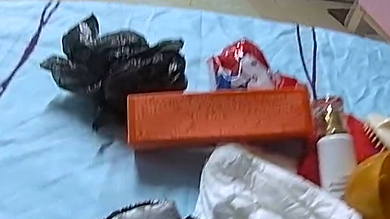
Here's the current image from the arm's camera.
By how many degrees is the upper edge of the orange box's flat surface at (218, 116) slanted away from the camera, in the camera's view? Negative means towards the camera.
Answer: 17
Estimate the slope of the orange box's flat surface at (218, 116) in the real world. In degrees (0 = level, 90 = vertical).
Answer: 31 degrees
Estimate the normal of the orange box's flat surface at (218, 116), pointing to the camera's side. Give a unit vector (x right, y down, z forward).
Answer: x=0.04, y=-0.30, z=-0.95
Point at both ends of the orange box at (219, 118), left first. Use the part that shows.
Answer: (126, 123) and (311, 113)
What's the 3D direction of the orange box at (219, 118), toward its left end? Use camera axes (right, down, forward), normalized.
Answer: x=-1.00, y=0.06, z=-0.06
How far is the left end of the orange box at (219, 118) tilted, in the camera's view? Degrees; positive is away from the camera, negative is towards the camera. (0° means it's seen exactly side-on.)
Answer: -7
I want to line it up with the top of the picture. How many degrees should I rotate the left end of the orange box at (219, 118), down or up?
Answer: turn it 3 degrees up
